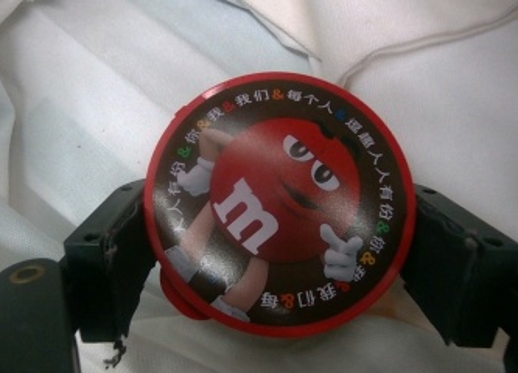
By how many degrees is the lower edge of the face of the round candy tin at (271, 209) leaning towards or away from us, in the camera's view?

Towards us by 8 degrees

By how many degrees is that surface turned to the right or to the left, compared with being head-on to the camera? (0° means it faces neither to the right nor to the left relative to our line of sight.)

To the right by 5 degrees

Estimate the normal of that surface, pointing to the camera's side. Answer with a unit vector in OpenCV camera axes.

(0.04, -0.20, -0.98)

